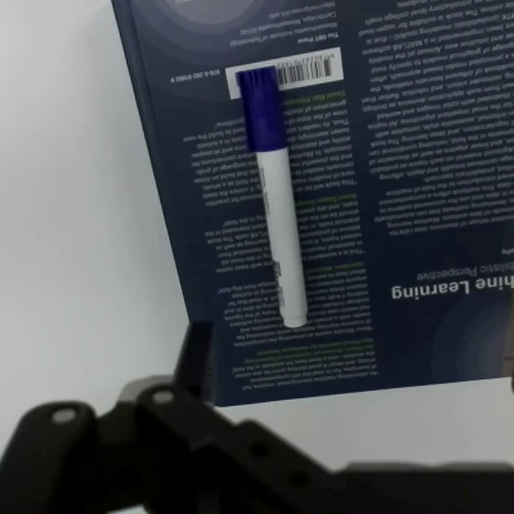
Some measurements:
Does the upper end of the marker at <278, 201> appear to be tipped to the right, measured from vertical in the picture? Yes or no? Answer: no
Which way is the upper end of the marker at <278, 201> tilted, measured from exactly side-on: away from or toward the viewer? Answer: toward
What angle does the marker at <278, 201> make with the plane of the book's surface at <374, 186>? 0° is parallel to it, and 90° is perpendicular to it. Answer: 1°
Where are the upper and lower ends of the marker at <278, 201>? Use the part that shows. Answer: <256, 68> and <299, 327>
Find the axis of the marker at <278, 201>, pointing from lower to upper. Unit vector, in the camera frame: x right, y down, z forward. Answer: x=-0.17, y=-0.93, z=-0.32
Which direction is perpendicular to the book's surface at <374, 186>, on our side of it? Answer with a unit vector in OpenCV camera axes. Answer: x=-0.08, y=0.33, z=-0.94
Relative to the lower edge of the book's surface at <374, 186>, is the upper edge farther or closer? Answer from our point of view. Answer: closer
